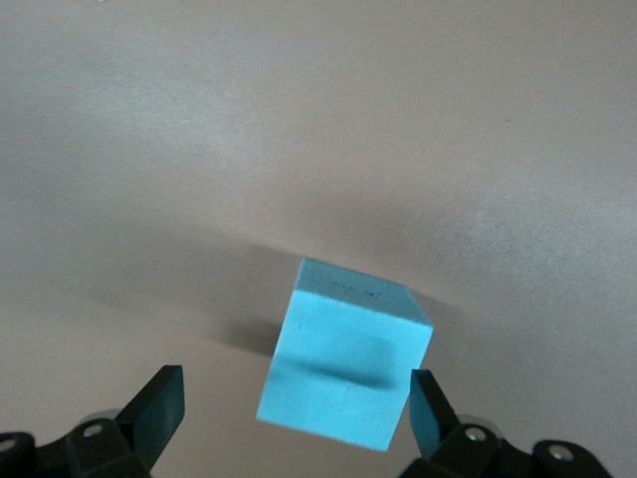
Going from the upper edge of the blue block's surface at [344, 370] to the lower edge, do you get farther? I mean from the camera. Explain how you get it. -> Normal (right, down, forward): [-0.01, 0.16, -0.99]
Result: Yep.
